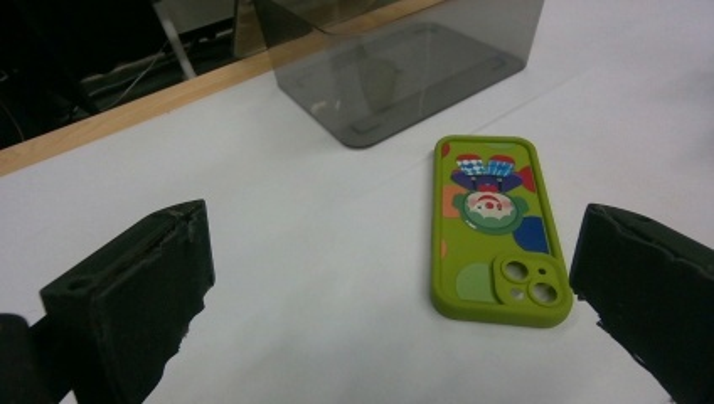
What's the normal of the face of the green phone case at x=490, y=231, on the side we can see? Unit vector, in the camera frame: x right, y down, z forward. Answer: [-0.10, -0.68, -0.73]
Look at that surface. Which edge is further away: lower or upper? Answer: upper
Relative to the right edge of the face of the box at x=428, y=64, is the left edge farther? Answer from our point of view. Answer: no
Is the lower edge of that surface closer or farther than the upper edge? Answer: farther
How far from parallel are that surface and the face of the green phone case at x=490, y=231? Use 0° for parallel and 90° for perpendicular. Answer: 89°
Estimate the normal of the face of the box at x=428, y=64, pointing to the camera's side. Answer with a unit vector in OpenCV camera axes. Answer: [0.56, 0.58, -0.60]
